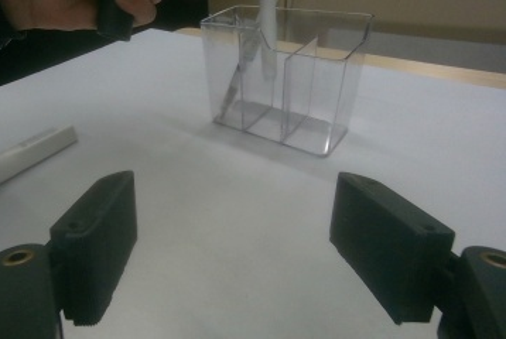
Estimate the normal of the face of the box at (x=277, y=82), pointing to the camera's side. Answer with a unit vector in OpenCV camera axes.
[-0.53, 0.57, -0.63]

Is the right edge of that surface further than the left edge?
No.

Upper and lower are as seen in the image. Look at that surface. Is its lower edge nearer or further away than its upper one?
Further away.

